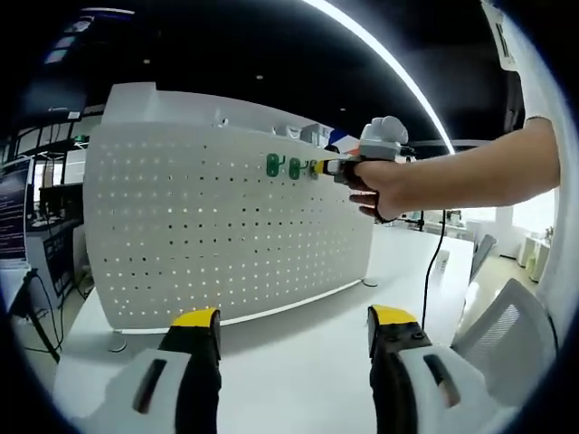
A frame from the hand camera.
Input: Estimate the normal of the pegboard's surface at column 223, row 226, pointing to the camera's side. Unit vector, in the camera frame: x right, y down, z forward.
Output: (0.55, 0.13, -0.82)
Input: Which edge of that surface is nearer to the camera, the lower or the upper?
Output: the upper edge
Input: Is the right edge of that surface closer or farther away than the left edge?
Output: farther away
